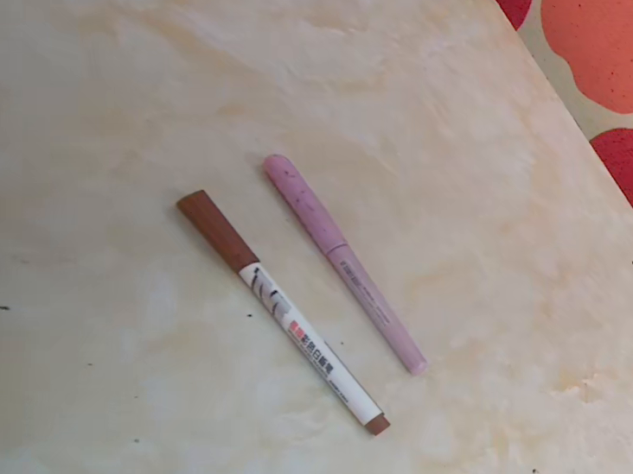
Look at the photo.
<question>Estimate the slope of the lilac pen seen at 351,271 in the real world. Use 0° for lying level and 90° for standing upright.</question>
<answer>2°.</answer>
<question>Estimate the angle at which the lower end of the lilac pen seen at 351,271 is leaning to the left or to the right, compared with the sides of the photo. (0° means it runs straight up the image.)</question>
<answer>35° right.</answer>
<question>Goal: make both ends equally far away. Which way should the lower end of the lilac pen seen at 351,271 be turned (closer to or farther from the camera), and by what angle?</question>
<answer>Turn it 14° farther from the camera.</answer>
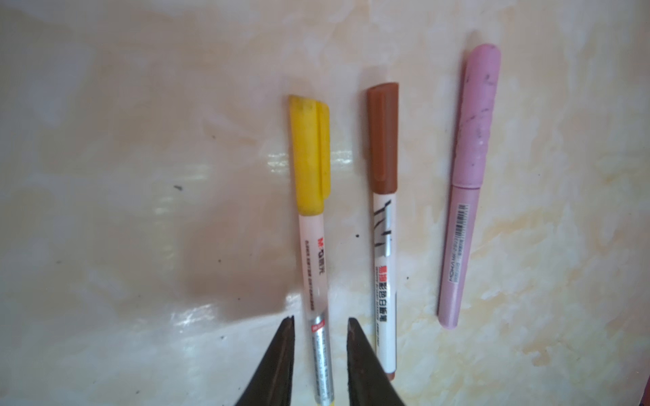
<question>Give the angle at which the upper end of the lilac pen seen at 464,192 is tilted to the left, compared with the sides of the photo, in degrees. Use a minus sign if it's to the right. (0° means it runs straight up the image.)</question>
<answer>-8</answer>
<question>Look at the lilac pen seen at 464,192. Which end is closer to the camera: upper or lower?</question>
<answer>Upper.</answer>
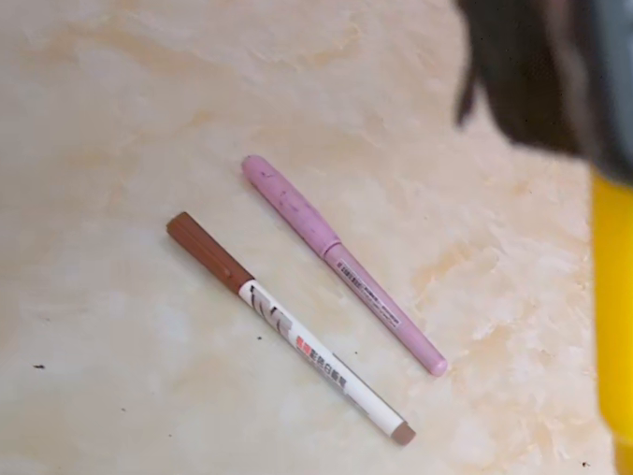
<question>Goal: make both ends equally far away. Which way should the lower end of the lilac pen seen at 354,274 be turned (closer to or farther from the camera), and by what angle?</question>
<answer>Turn it 21° farther from the camera.</answer>
